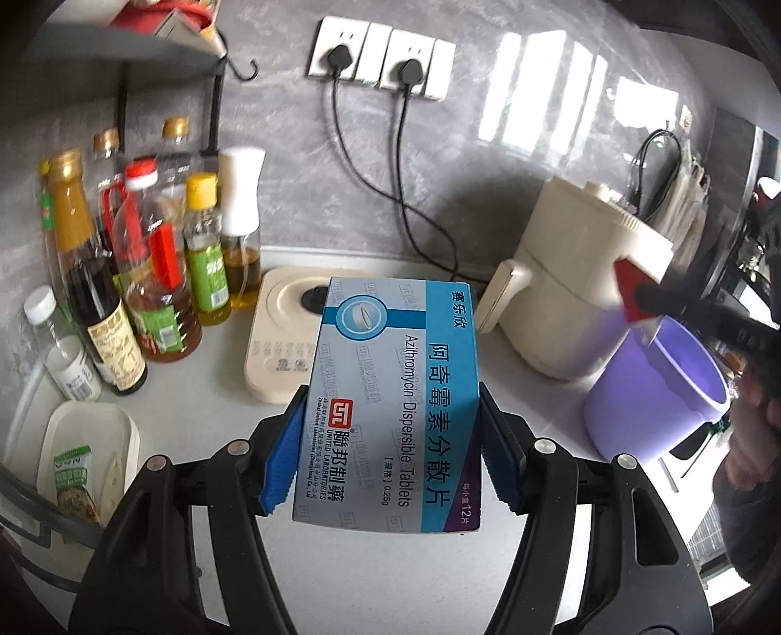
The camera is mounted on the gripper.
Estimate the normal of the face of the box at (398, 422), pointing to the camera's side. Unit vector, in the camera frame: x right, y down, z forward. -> [0.03, -0.52, -0.85]
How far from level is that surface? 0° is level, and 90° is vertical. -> 22°
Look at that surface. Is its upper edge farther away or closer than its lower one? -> farther away
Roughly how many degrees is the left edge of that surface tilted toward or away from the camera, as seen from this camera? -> 4° toward the camera
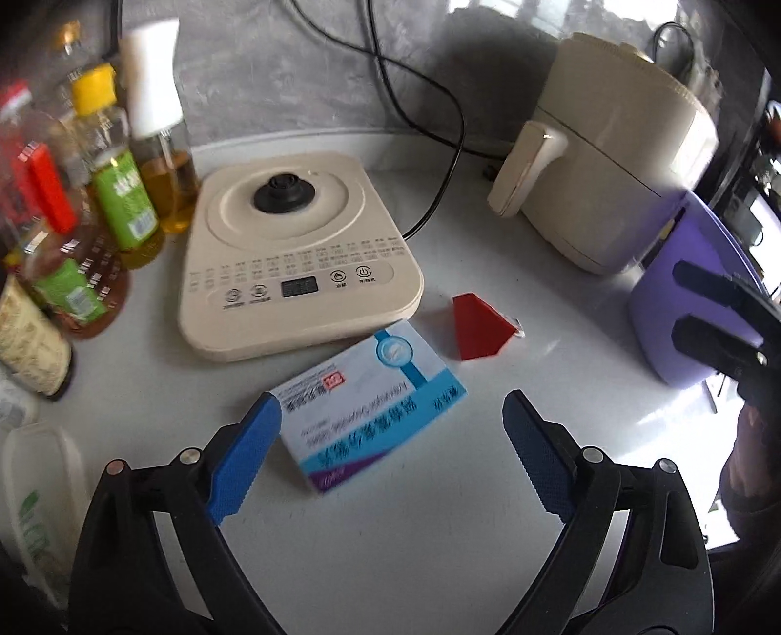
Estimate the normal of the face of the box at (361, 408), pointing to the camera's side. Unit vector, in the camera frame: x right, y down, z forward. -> [0.17, -0.56, -0.81]
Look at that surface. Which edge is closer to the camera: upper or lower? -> the lower edge
